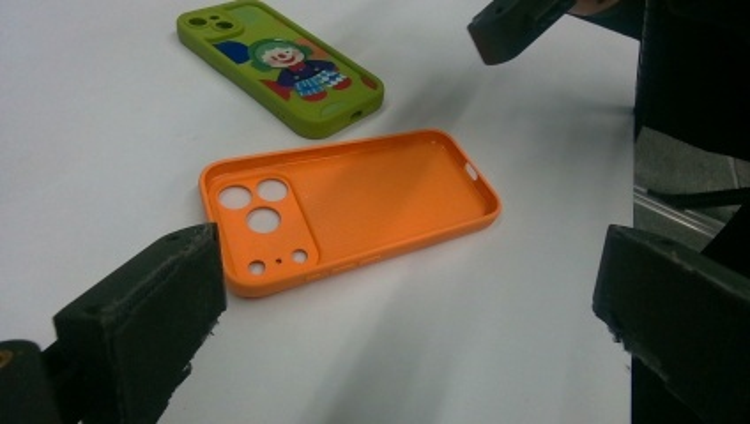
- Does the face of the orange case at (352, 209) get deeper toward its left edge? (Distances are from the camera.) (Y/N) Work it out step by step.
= Normal (right, down, forward): (0.19, -0.61, -0.77)
Result: N
